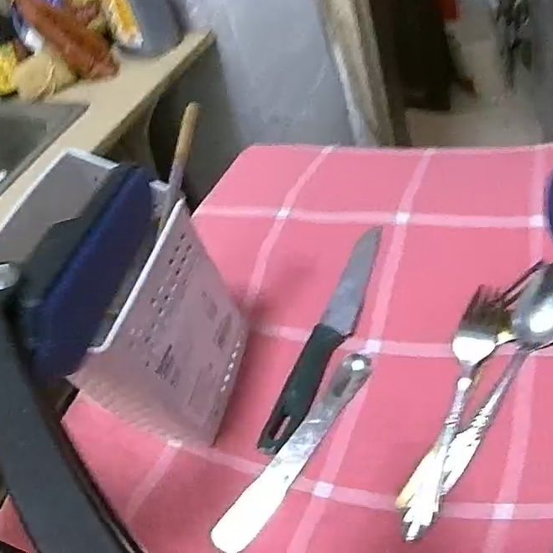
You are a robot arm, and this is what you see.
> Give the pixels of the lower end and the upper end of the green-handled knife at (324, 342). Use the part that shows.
(266, 452) and (378, 227)
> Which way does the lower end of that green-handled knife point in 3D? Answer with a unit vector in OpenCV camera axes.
[-0.45, 0.80, -0.39]
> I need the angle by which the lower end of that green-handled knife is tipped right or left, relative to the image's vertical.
left by 26°
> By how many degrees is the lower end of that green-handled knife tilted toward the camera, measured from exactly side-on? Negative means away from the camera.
20
